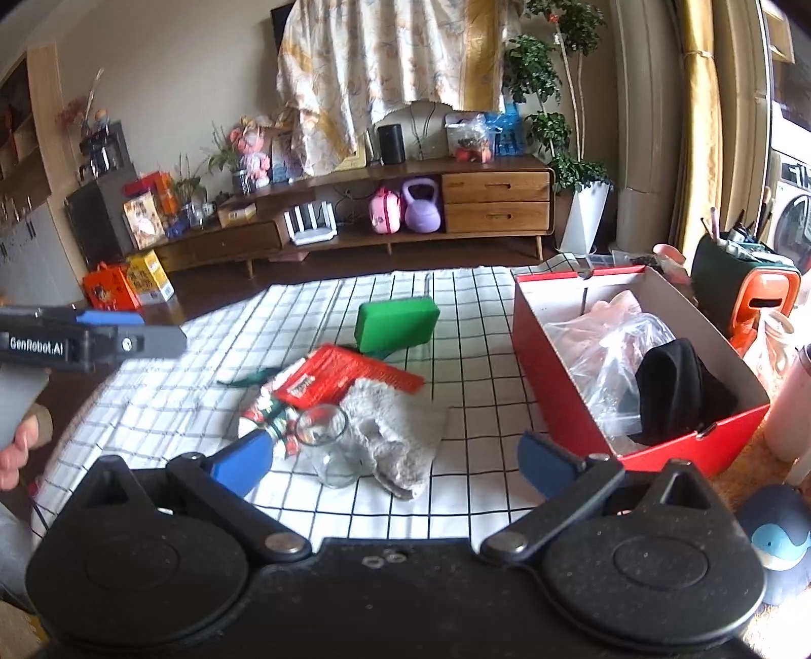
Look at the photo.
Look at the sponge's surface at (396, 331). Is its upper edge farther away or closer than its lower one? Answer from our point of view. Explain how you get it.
Normal (right, down, forward): x=0.36, y=0.68, z=-0.64
Result: closer

